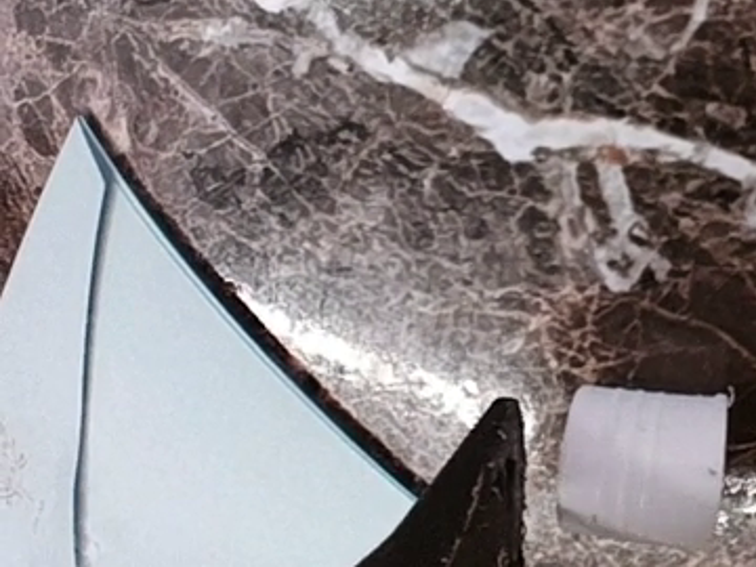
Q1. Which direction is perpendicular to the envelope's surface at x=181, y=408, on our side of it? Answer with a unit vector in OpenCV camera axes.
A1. x=-0.43, y=0.30, z=-0.85

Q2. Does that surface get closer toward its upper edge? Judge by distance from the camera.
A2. yes

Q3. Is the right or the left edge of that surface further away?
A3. left

